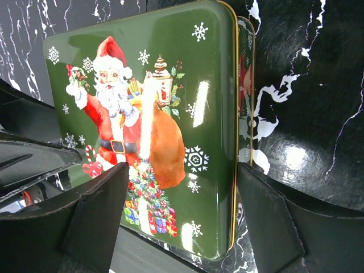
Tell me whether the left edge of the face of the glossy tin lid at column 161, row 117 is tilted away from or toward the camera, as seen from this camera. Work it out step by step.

Normal (right, down, forward): x=-0.51, y=0.26, z=-0.82
Result: away from the camera

